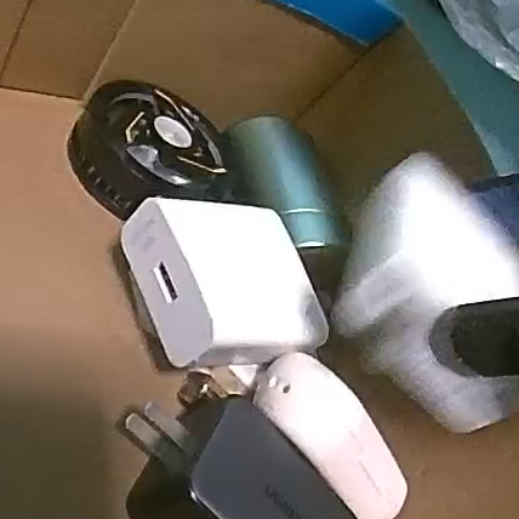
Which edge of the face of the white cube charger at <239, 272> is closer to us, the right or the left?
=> The left edge.
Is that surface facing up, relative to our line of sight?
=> Yes.
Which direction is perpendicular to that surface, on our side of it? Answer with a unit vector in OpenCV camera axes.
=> x=0.59, y=-0.48, z=-0.65
